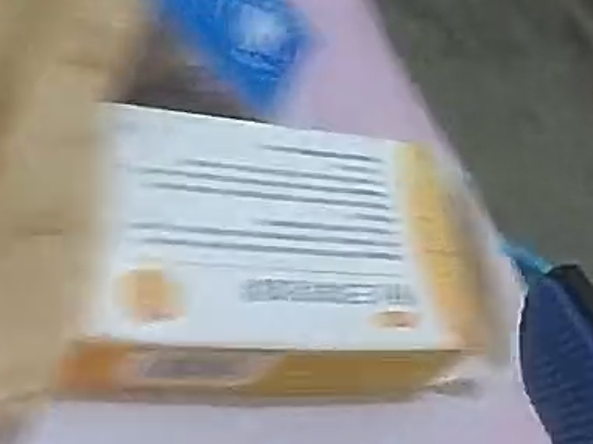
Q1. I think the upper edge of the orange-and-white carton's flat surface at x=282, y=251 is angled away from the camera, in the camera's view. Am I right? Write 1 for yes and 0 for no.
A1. 1

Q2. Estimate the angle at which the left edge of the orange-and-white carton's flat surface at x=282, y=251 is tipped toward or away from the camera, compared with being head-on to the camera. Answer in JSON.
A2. {"direction": "toward", "degrees": 29}

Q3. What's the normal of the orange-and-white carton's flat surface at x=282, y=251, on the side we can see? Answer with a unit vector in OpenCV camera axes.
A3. x=0.45, y=-0.44, z=-0.78

